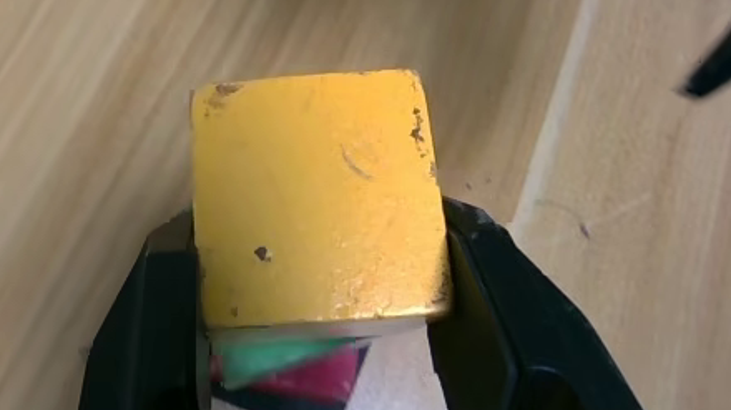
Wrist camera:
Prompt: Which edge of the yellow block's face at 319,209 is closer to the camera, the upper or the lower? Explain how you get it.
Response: Normal (right, down, forward): (0.14, -0.23, -0.96)
Result: the lower edge

